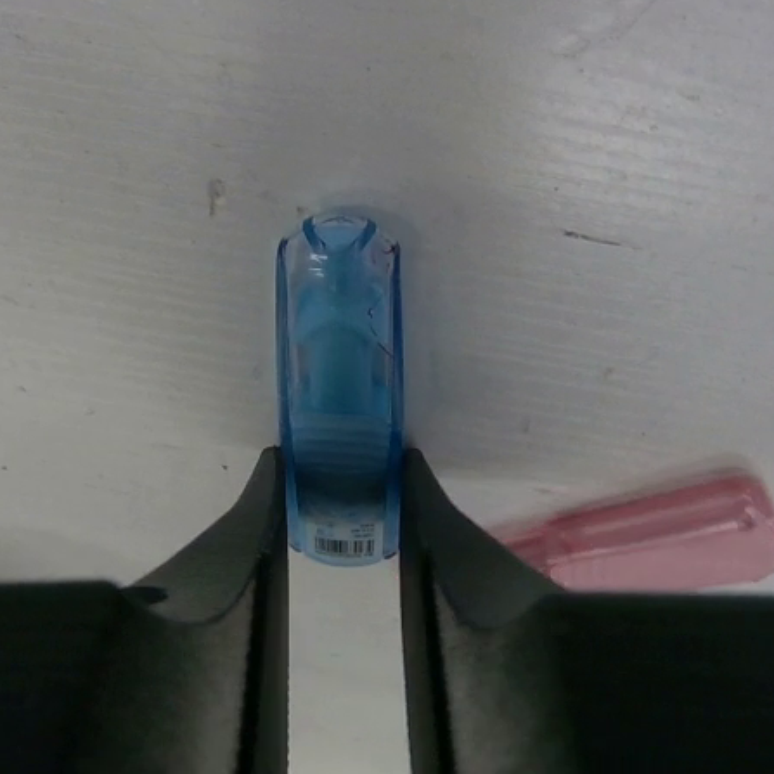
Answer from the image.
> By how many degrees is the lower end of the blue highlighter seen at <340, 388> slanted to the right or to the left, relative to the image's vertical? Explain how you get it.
Ends: lower <344, 565>; upper <337, 213>
Result: To the right by 1 degree
